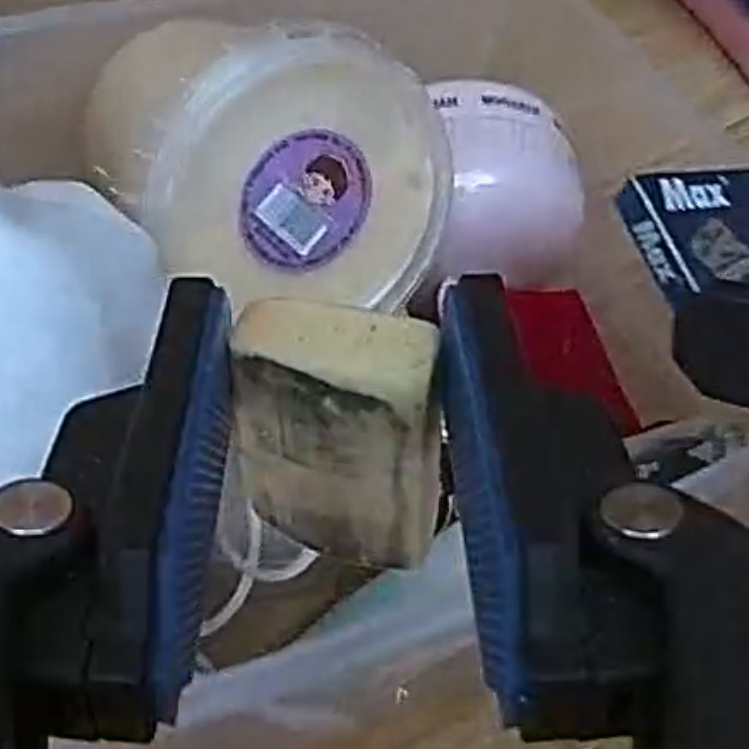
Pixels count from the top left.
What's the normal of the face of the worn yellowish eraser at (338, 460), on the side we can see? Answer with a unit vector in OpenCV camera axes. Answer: [-0.38, 0.52, -0.76]
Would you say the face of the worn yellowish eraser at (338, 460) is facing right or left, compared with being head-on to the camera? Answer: Left
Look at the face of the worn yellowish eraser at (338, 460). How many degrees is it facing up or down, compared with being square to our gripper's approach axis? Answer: Down by 2 degrees
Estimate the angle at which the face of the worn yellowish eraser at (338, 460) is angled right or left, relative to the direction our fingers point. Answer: Left by 25 degrees
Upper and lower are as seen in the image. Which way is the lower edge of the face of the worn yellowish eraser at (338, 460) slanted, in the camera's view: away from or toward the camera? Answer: Away
